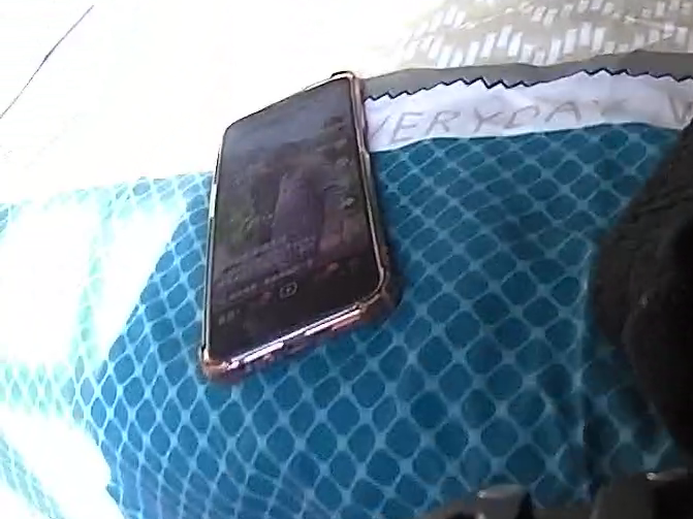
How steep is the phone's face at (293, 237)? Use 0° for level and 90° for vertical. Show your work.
Normal (right, down, forward): (-0.35, -0.71, -0.61)
Up: (-0.36, -0.69, -0.63)
Result: 2 degrees.
